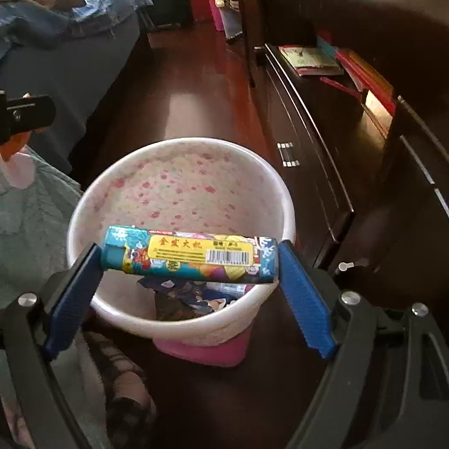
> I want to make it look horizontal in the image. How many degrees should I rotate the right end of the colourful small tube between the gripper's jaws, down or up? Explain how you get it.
Ends: right (278, 262); left (102, 246)
Result: turn it up by 5 deg
